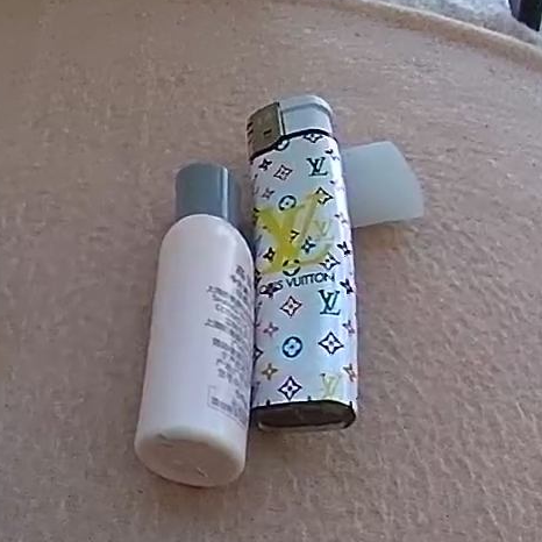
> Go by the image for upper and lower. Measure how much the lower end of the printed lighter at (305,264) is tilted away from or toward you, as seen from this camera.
Toward me by 39 deg
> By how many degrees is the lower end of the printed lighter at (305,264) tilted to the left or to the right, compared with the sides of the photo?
To the right by 4 deg
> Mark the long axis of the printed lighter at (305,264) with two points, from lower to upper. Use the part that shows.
(307,434) and (283,96)
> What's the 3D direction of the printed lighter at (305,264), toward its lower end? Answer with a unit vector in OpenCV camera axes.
(-0.03, 0.81, -0.59)
